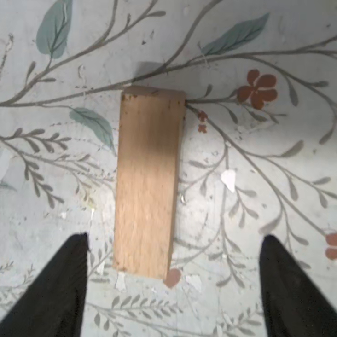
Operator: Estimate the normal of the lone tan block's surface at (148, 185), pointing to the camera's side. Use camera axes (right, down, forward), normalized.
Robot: x=-0.16, y=0.42, z=-0.89
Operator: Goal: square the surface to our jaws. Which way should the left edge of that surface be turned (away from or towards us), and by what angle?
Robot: Turn it 7 deg towards us.
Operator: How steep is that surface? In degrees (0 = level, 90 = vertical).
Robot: 1 deg.
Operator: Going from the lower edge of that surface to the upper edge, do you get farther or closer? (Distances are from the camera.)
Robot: Closer.
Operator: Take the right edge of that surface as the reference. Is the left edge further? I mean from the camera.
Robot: Yes.
